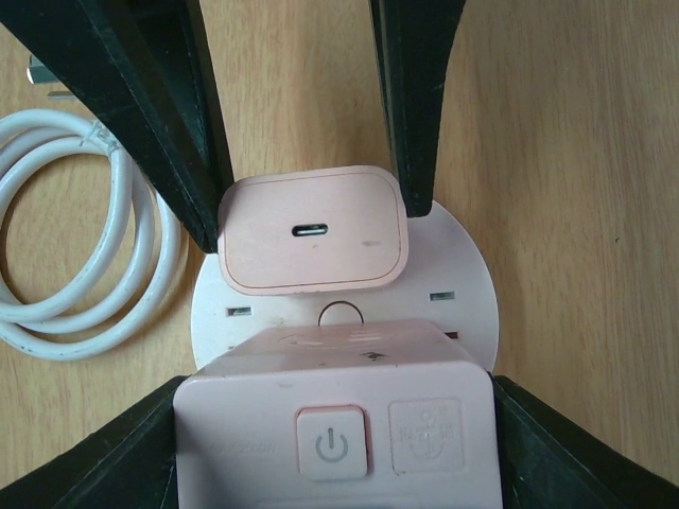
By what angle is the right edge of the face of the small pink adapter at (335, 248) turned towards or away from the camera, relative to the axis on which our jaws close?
Towards by 6 deg
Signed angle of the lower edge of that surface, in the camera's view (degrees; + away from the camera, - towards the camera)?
-7
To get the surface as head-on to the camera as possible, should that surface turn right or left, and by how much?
Turn it right by 6 deg
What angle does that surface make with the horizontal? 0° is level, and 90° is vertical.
2 deg
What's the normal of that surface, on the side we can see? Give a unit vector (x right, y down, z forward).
x=-0.10, y=-0.10, z=-0.99
